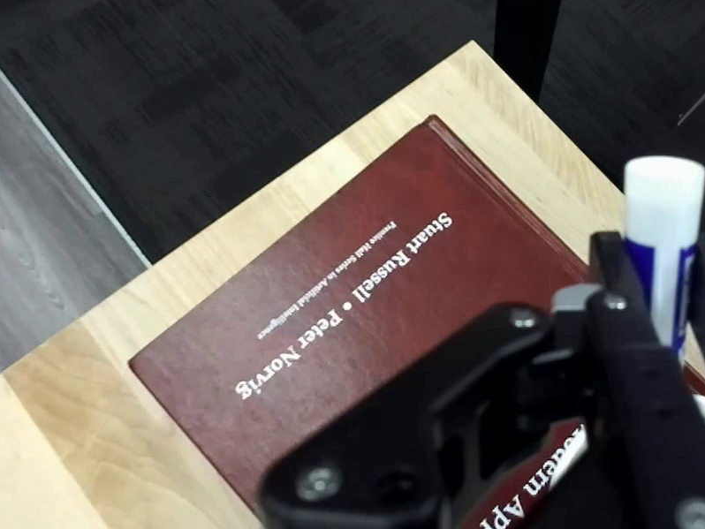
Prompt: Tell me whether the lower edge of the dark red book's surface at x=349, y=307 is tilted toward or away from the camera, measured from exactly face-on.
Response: Toward the camera

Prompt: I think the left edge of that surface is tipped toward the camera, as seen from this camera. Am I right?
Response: No

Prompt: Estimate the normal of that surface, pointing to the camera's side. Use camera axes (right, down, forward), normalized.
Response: x=-0.16, y=-0.23, z=-0.96

